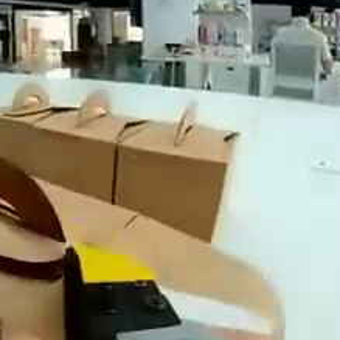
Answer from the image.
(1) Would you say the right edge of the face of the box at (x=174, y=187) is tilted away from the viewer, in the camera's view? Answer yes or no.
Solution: No
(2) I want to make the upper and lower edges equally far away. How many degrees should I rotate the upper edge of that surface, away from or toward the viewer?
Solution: Turn it away from the viewer by 24 degrees
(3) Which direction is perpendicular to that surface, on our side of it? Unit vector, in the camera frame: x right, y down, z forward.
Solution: [-0.32, 0.35, -0.88]
